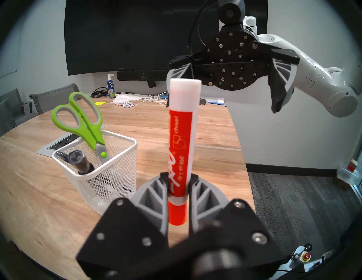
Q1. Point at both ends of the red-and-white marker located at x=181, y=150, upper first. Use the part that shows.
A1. x=186, y=78 and x=175, y=225

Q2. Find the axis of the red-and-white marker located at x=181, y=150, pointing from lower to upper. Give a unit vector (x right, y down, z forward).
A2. (0.06, -0.92, -0.38)

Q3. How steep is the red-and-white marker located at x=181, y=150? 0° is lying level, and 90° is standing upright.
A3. 84°

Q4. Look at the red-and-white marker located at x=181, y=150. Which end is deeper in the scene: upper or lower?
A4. The lower end

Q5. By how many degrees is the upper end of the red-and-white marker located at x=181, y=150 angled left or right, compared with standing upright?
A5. 2° right

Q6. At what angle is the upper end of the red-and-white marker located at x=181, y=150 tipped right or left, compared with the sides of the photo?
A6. 4° right

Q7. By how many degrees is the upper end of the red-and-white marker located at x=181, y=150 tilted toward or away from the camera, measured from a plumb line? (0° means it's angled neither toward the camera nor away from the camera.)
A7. 6° away from the camera

